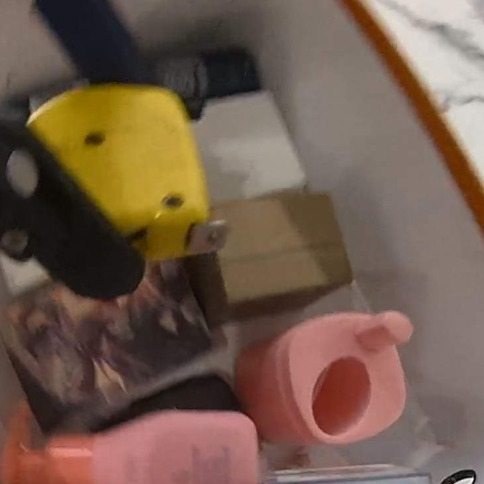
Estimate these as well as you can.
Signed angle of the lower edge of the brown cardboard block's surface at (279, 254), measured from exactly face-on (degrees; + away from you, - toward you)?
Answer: -20
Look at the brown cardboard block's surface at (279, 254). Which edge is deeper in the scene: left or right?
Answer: Right.
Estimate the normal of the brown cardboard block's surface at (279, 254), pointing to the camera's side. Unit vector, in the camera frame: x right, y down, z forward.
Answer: [0.28, -0.35, -0.90]
